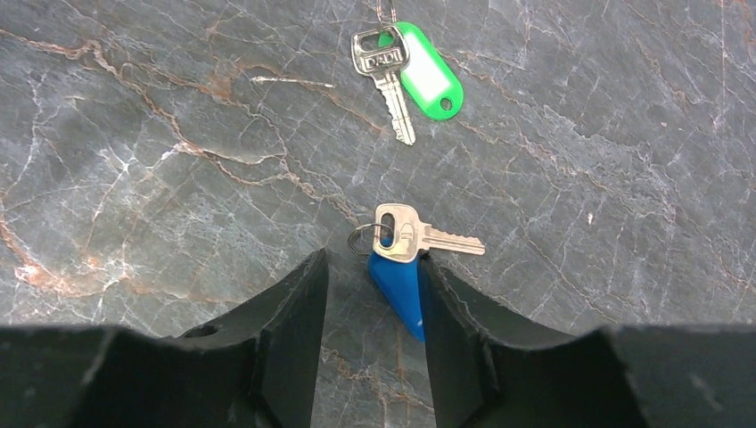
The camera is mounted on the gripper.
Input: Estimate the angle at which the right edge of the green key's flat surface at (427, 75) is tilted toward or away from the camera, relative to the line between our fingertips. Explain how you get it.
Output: Normal (right, down, forward): [0.19, -0.04, -0.98]
Line between the fingertips: [1.00, 0.00, 0.00]
Result: away by 11 degrees
